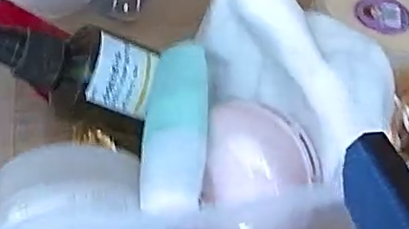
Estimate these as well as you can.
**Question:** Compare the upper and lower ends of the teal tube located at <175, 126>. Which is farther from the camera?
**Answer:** the upper end

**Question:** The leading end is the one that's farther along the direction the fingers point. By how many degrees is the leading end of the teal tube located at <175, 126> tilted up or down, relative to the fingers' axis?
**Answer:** 25 degrees up

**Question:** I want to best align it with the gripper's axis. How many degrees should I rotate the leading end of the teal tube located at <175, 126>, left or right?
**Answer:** turn it 7 degrees left

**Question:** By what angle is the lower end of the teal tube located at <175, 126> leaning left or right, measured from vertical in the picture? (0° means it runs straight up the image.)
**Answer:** 7 degrees left

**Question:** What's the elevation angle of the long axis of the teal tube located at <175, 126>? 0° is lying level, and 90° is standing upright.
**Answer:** 5 degrees

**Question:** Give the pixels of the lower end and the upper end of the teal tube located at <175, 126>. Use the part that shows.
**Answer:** <165, 212> and <185, 40>

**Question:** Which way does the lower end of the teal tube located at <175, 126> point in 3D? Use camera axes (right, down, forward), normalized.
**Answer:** [-0.06, 0.79, -0.62]

